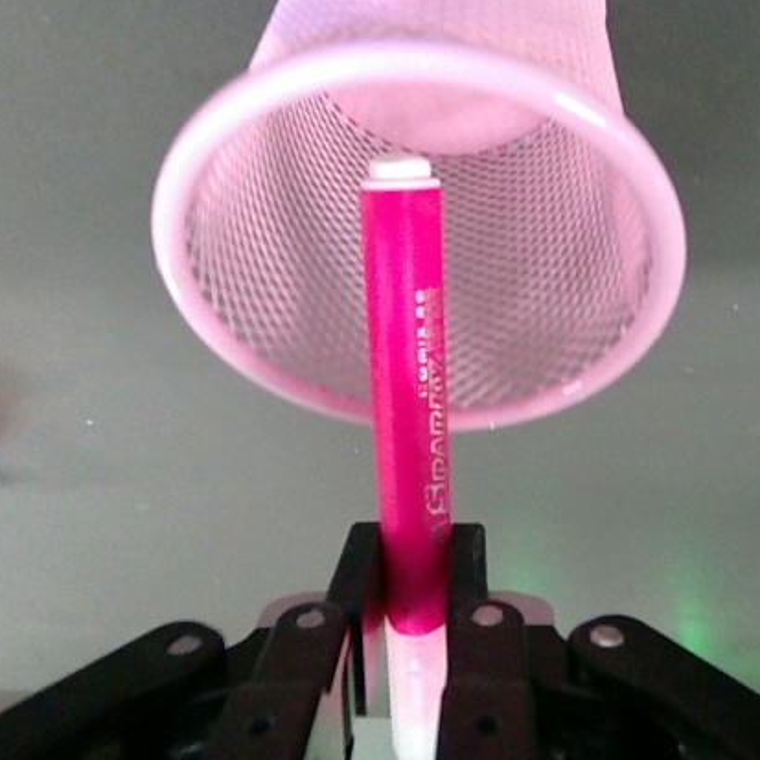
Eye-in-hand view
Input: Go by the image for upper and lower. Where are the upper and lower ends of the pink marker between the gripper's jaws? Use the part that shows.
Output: (402, 157) and (420, 759)
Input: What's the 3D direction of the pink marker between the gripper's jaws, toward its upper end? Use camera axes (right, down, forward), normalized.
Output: (-0.04, -0.92, -0.39)
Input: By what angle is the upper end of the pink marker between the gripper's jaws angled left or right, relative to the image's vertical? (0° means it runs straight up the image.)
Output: Left by 2 degrees.
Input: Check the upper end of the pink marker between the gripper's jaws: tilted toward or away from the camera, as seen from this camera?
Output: Toward the camera.
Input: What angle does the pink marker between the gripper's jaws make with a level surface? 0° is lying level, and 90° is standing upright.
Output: 30 degrees.
